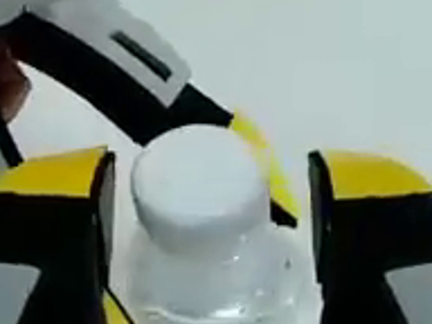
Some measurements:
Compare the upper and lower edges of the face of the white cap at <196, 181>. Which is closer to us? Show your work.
Normal (right, down, forward): (0.04, -0.50, -0.87)
Result: lower
